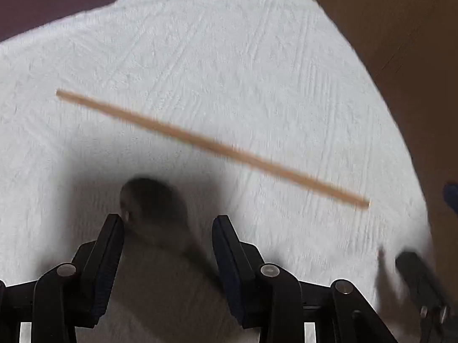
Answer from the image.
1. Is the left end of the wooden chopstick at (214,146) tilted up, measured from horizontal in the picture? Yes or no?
yes
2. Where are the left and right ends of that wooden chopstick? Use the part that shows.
(56,92) and (368,206)
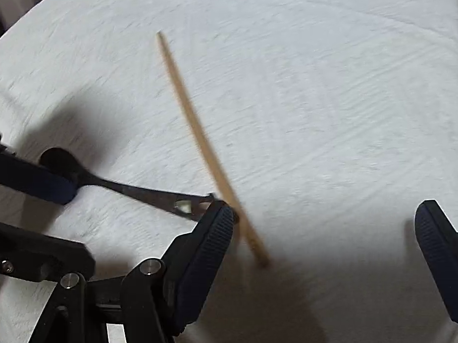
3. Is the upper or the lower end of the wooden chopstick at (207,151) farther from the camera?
the upper end
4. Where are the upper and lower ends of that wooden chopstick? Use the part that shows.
(158,32) and (269,264)
